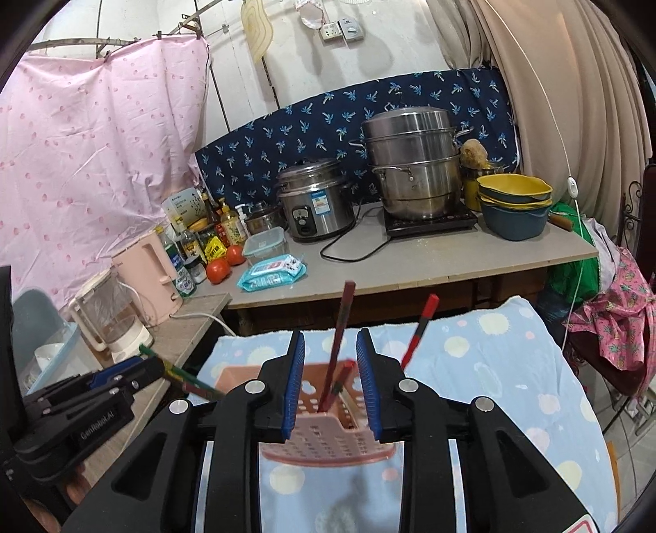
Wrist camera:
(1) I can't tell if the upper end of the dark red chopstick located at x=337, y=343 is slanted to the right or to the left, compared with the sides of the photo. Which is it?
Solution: to the right
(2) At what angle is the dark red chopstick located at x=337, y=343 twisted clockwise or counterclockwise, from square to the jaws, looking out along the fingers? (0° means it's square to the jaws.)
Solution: 10° clockwise
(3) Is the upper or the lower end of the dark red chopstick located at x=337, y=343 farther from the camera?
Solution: the lower end
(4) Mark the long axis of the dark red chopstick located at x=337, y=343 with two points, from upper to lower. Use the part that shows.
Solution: x=350, y=280 and x=322, y=406
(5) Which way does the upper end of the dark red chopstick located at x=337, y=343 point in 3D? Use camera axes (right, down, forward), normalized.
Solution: x=0.18, y=-0.96, z=-0.21
